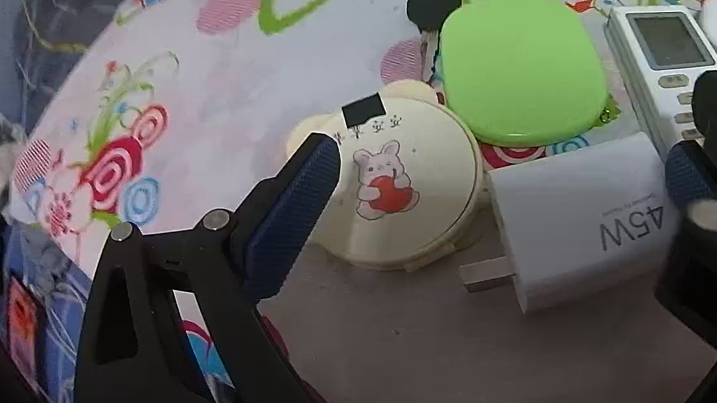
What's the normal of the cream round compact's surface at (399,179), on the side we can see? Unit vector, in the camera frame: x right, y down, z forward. (-0.29, -0.41, -0.86)
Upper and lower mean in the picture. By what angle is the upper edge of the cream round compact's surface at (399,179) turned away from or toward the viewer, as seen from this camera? Away by 28 degrees.
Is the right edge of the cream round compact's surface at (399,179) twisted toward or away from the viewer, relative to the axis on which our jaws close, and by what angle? Toward by 1 degree.
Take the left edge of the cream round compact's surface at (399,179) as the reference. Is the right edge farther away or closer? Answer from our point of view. Closer.
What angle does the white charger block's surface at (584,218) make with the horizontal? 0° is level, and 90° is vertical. 2 degrees.
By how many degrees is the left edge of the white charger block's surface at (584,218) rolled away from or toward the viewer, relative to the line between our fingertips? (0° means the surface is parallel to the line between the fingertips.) 0 degrees.
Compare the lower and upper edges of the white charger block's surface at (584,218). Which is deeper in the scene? Upper.
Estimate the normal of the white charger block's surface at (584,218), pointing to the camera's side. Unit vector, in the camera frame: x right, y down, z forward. (-0.27, -0.39, -0.88)
